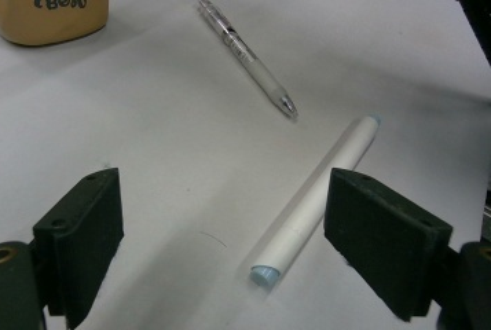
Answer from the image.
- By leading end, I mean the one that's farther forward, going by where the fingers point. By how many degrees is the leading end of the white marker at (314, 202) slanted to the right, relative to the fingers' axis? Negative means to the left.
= 42
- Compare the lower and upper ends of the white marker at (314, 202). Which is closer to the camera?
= The lower end
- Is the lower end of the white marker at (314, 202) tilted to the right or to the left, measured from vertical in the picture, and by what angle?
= To the left by 34 deg
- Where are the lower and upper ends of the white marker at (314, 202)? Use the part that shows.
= (258, 285) and (372, 115)
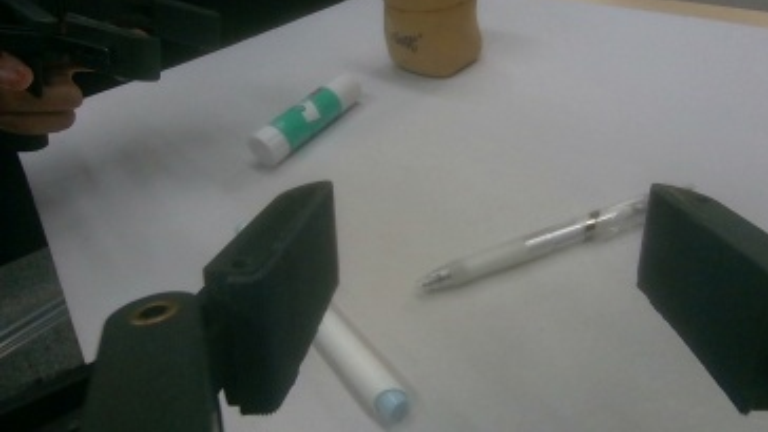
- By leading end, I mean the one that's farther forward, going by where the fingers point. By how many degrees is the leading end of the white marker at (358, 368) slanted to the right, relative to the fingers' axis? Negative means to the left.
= -41
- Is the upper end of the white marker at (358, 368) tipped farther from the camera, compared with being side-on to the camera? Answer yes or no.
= Yes
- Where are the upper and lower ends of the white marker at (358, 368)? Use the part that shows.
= (316, 320) and (402, 417)
